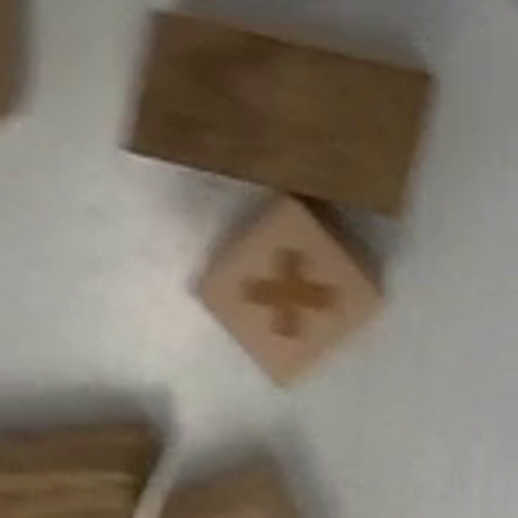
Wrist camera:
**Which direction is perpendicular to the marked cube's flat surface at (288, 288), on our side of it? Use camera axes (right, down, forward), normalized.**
(-0.09, 0.22, -0.97)

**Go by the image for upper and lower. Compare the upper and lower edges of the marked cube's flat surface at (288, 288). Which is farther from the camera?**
lower

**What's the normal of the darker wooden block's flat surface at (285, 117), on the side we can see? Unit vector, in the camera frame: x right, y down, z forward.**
(-0.09, 0.19, -0.98)

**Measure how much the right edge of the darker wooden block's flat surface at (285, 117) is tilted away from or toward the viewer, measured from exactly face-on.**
toward by 4 deg

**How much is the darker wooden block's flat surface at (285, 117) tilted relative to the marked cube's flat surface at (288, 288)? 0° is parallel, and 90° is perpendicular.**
2 deg

